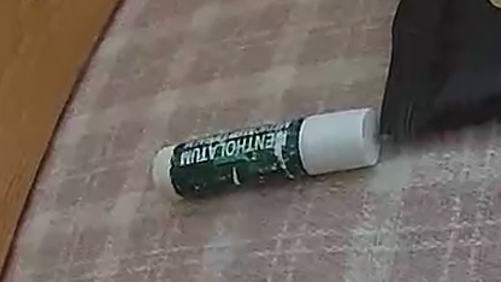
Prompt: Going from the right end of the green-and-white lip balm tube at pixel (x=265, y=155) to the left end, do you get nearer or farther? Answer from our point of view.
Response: Farther.

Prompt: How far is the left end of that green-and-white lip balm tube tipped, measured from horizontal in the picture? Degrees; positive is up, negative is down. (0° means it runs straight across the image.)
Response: -11

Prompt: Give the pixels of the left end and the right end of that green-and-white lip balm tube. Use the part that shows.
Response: (x=153, y=181) and (x=380, y=135)

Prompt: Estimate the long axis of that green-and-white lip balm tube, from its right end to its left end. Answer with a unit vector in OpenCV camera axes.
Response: x=-0.86, y=0.14, z=0.48

